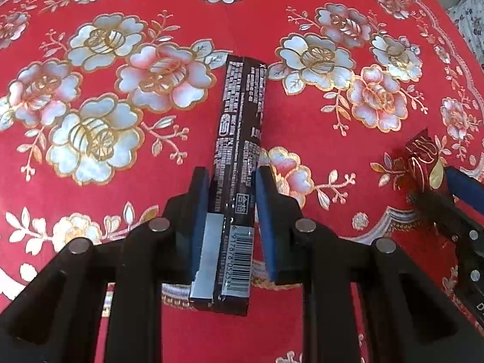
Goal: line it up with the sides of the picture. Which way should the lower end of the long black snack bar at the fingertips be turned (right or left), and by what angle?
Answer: Turn it 3° right.
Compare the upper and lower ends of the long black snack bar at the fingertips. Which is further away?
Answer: The upper end.
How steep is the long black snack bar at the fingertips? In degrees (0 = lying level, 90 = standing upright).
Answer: 7°.
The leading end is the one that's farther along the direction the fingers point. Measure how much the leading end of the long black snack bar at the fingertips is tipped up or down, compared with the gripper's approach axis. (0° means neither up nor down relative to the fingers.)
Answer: 40° up.
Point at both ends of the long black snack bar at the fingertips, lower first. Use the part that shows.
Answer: <228, 314> and <240, 55>
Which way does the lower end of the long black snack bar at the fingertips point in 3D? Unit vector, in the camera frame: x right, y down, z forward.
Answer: x=-0.03, y=0.94, z=-0.33
